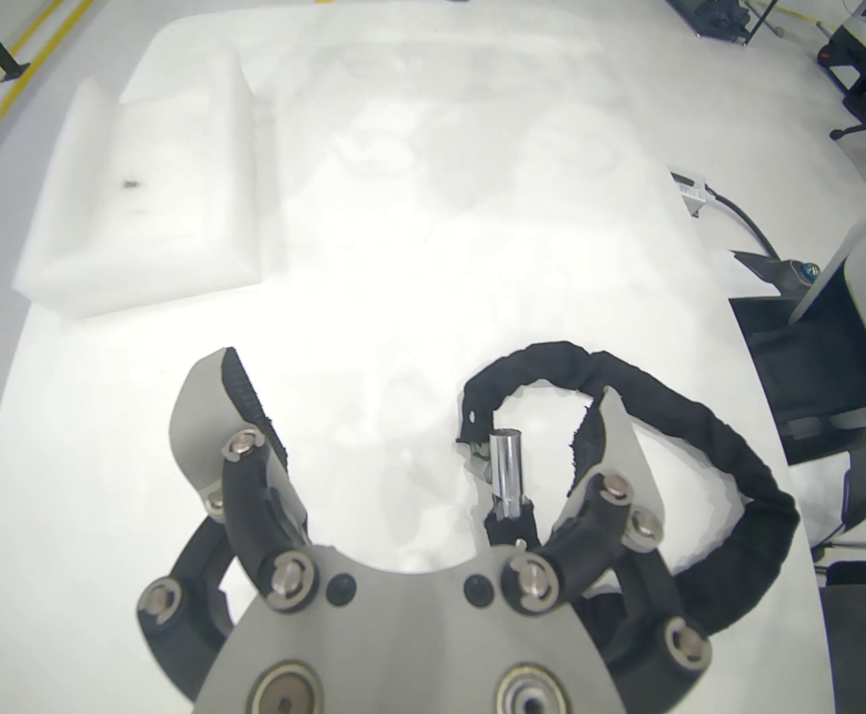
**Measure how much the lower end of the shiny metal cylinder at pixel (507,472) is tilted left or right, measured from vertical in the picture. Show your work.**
Ends: lower (511,519); upper (503,429)
Result: right by 5 degrees

